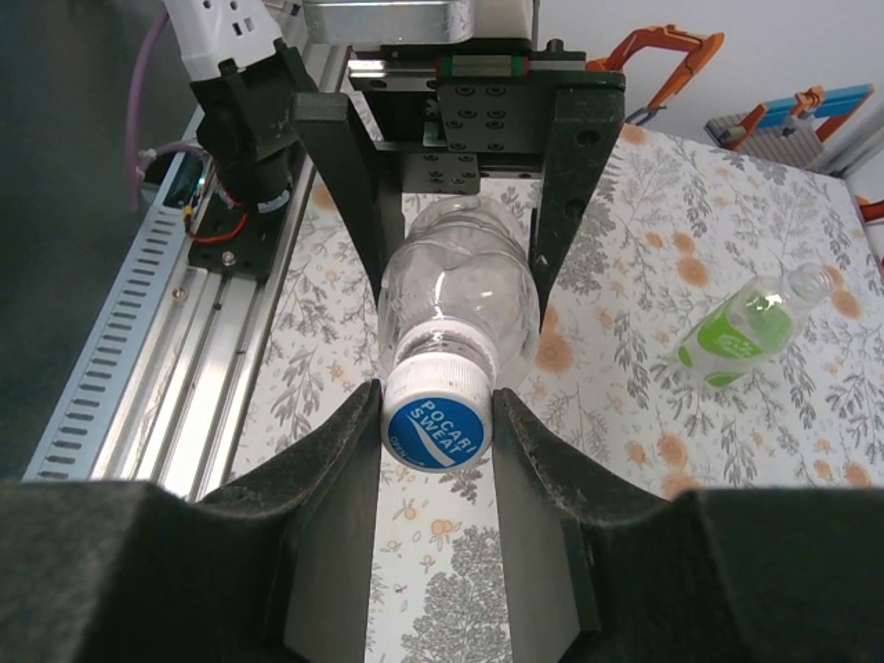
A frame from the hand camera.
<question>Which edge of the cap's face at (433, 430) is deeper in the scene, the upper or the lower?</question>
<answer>lower</answer>
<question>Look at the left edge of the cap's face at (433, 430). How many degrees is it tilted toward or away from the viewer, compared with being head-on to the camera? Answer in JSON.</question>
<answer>{"direction": "toward", "degrees": 1}</answer>
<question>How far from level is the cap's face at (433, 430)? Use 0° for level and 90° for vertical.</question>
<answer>58 deg</answer>
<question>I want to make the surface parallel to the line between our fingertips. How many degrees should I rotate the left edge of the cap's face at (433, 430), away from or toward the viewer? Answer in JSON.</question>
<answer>{"turn": "away", "degrees": 2}</answer>
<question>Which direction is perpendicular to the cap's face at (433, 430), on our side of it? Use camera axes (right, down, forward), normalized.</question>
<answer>x=0.03, y=0.48, z=-0.88</answer>
